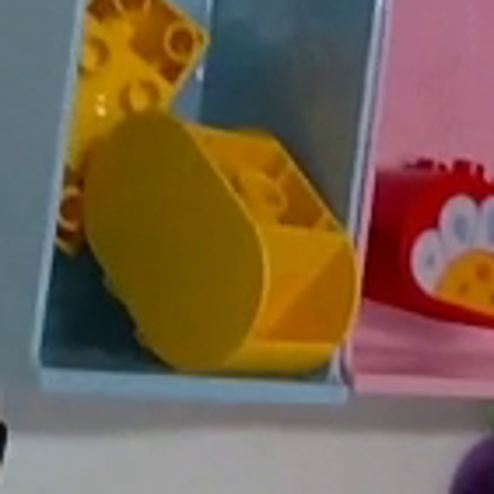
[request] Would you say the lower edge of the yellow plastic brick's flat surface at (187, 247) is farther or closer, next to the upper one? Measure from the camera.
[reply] Closer.
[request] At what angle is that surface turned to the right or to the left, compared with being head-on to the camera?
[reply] 45° left.
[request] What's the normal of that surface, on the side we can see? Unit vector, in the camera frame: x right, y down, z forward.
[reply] (-0.67, -0.13, -0.73)
